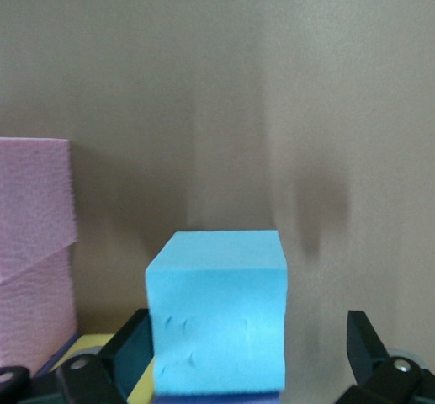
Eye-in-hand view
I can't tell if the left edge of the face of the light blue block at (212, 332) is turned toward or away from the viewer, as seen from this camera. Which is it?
away
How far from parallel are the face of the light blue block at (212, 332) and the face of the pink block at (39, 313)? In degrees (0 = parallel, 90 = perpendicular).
90°
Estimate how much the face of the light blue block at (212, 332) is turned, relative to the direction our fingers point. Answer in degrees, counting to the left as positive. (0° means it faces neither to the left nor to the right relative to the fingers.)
-2
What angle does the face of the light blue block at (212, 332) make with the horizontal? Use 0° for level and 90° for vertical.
1°
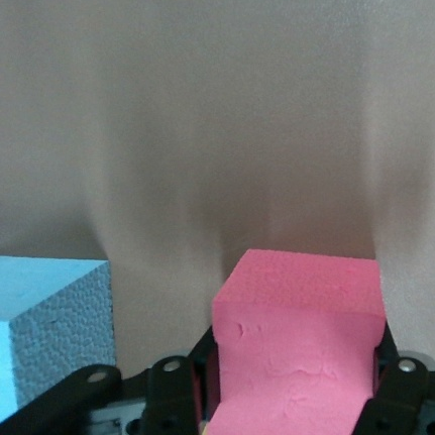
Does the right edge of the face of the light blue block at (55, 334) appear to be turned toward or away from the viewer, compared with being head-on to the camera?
away
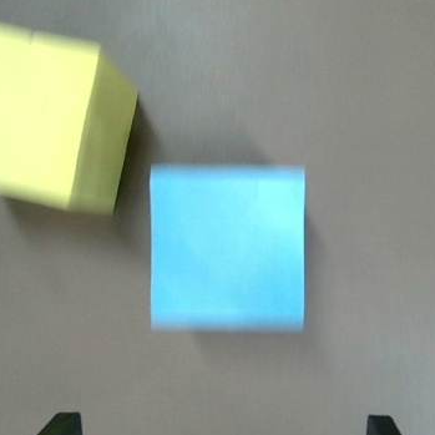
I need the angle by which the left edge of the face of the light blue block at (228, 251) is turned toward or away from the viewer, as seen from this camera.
away by 4°
